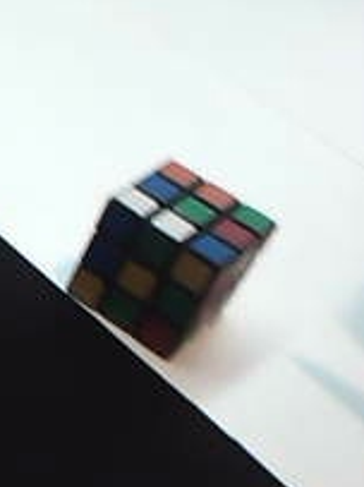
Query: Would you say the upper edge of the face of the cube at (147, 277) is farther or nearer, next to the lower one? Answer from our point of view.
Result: Nearer
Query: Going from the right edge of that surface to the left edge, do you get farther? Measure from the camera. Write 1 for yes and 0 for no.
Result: 1
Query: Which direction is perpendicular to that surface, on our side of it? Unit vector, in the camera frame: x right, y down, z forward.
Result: (-0.40, 0.39, -0.83)
